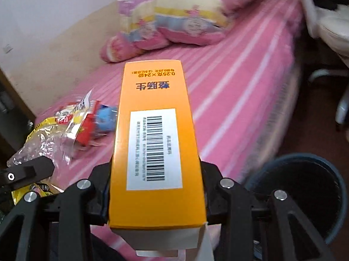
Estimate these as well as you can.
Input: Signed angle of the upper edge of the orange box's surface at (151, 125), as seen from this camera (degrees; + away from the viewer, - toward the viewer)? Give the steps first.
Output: Normal (right, down, forward): x=0.02, y=-0.54, z=-0.84
Result: 35
